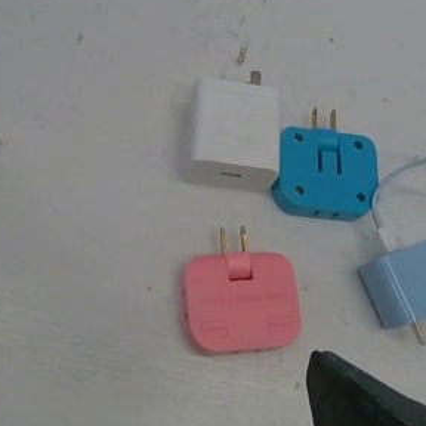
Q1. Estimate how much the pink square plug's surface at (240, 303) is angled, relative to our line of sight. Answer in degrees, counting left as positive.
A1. -15

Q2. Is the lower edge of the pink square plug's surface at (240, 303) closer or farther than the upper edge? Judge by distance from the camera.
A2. closer

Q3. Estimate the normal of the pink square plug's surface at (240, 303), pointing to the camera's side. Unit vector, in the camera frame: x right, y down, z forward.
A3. (0.21, -0.37, -0.90)

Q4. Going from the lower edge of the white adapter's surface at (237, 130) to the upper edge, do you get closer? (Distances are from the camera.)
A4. no

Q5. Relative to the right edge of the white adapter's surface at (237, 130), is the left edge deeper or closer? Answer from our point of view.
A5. closer

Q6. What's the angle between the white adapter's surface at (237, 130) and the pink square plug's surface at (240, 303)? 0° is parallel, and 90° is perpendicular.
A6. 1°

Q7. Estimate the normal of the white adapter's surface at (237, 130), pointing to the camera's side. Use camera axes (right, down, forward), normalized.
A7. (0.23, -0.36, -0.91)

